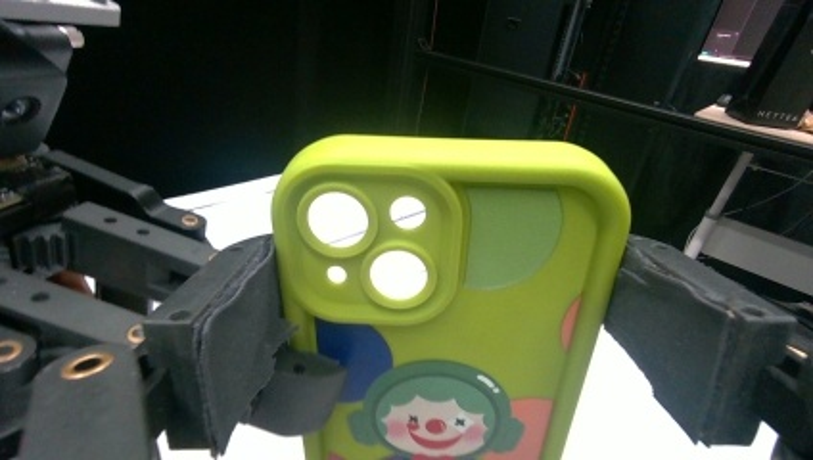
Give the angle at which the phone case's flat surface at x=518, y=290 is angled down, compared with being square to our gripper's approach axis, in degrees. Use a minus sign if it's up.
4
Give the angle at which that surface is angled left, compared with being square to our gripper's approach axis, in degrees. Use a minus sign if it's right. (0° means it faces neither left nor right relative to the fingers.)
1
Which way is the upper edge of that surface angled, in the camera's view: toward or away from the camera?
toward
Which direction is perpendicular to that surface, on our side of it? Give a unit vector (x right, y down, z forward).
[-0.02, 0.38, -0.93]
